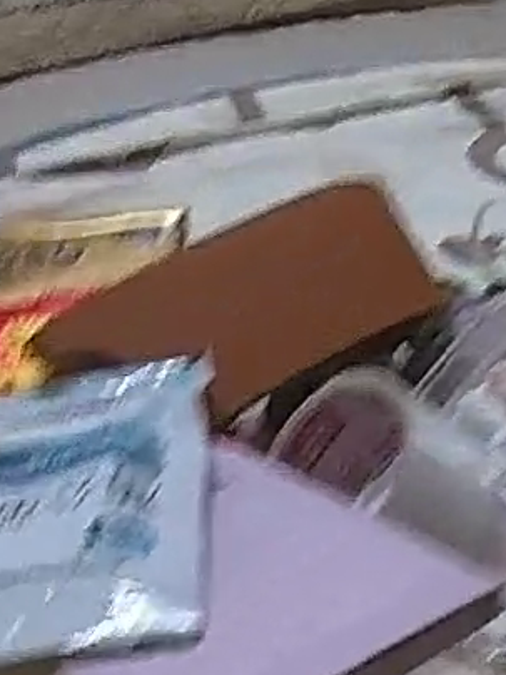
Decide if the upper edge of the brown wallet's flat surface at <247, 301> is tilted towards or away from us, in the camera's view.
away

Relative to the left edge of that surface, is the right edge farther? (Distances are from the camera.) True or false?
true

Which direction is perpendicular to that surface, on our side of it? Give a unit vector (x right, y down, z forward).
x=0.18, y=-0.53, z=-0.83

